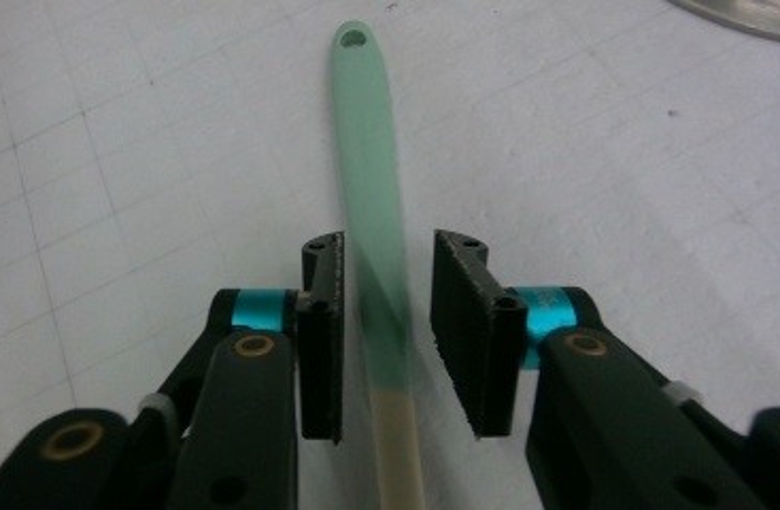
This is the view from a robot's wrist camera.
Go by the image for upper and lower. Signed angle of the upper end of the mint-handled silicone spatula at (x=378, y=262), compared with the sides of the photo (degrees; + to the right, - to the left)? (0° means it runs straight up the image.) -6
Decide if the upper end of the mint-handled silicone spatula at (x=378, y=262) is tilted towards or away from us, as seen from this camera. Away.
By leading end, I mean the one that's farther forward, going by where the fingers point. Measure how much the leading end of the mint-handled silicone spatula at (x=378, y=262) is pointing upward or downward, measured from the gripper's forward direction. Up by 52 degrees.
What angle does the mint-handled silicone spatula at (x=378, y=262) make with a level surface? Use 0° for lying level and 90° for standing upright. 0 degrees.
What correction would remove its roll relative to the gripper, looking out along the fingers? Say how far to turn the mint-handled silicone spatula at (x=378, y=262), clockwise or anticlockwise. Turn it clockwise by 5 degrees.
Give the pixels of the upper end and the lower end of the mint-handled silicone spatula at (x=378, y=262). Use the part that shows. (x=354, y=21) and (x=403, y=509)
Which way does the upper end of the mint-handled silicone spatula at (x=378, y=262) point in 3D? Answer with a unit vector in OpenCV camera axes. [-0.10, -0.94, 0.33]
